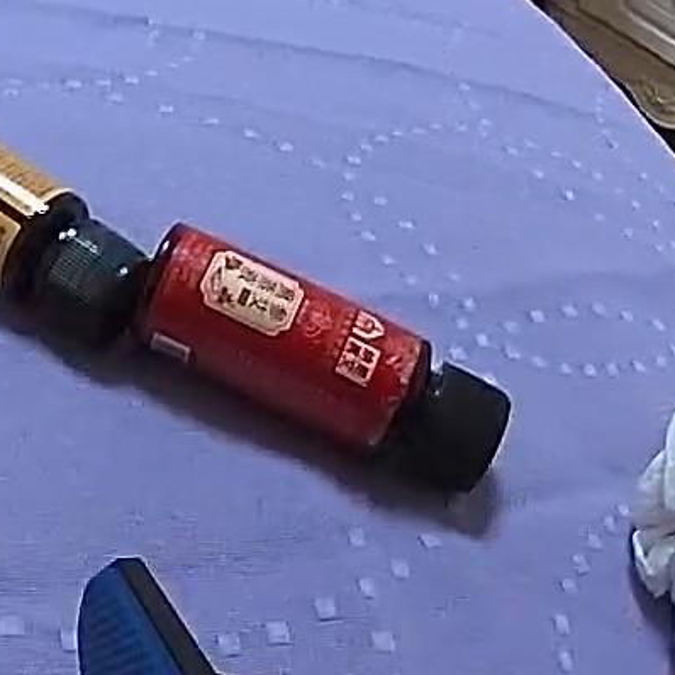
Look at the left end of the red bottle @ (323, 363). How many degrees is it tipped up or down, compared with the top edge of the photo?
Up by 28°.

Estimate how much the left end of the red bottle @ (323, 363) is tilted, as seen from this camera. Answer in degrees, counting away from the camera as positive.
-2

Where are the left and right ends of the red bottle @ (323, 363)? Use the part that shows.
(147, 274) and (494, 457)

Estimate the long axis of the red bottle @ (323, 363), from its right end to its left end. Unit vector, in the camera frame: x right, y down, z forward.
(-0.90, -0.44, -0.03)

